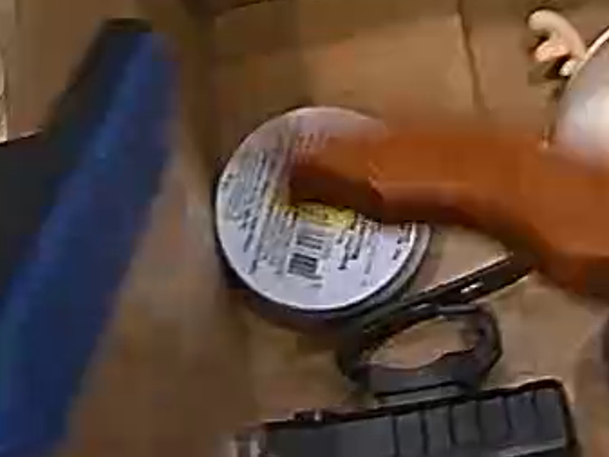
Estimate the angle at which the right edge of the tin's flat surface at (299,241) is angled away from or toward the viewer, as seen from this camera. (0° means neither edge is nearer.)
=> toward by 12 degrees
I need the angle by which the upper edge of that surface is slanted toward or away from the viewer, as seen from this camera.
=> away by 9 degrees
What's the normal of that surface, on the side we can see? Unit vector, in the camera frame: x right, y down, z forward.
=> (-0.20, -0.16, -0.97)
